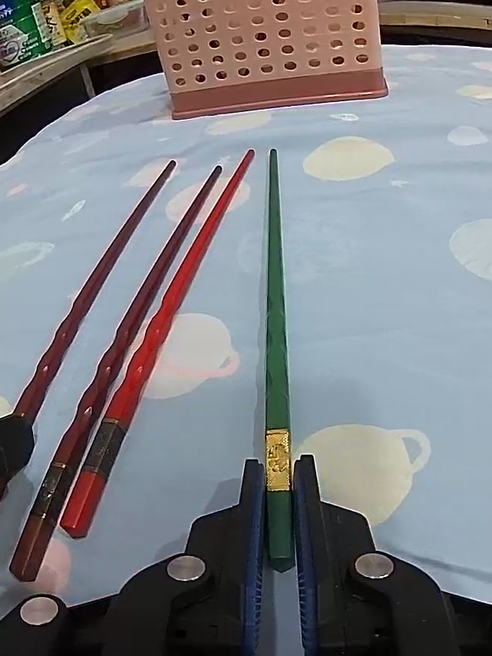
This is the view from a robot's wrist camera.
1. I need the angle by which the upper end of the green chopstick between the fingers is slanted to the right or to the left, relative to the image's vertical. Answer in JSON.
{"direction": "left", "degrees": 1}
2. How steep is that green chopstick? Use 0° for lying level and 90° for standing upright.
2 degrees
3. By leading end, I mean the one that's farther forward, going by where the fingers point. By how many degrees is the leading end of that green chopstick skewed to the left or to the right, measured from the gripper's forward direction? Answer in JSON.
{"direction": "left", "degrees": 1}
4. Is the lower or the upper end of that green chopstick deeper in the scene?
Upper
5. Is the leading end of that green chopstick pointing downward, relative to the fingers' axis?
No
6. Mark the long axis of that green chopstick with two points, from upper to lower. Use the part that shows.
column 272, row 149 and column 280, row 570
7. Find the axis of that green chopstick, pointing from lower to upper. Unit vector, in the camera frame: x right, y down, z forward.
(0.03, -0.67, 0.74)
